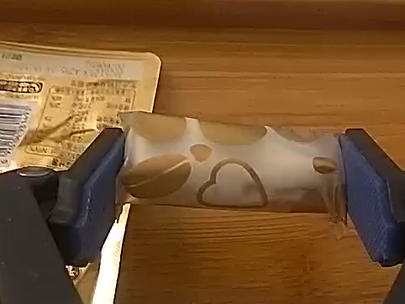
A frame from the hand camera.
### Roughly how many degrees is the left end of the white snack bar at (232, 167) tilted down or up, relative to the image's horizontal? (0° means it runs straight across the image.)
7° up

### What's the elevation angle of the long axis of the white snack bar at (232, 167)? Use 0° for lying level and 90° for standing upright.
0°

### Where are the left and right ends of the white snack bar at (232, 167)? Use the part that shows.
(116, 151) and (348, 180)

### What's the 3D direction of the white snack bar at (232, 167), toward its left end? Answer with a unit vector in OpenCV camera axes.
[-0.99, -0.13, 0.02]

